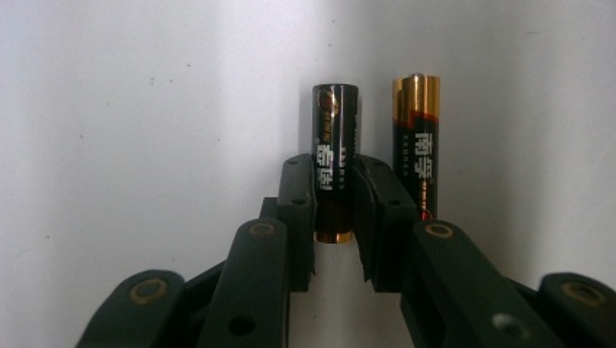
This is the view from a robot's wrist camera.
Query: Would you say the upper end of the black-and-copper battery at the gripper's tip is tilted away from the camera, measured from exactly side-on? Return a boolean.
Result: False
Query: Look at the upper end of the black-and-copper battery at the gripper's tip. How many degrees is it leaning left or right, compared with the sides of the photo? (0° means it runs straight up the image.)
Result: 1° right.
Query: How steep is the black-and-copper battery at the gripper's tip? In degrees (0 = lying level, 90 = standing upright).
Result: 6°.
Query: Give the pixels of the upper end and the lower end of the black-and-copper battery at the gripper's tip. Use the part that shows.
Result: (335, 84) and (333, 243)
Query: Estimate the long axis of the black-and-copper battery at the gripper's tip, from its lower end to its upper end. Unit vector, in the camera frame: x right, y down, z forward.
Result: [-0.01, -0.97, -0.25]
